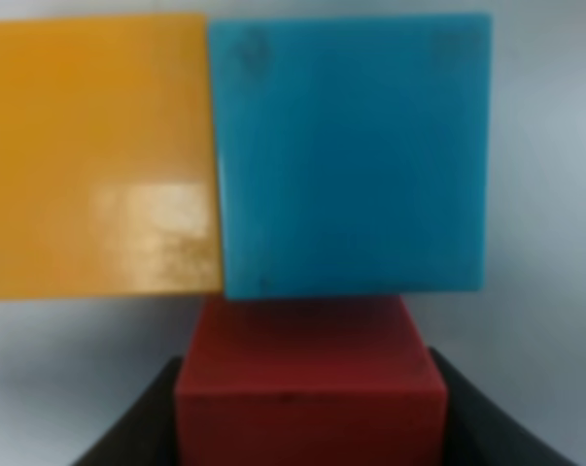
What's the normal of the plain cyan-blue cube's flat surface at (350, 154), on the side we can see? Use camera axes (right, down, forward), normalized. x=0.02, y=0.14, z=-0.99
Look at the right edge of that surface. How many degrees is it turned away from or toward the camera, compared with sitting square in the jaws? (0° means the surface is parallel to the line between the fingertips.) 2° toward
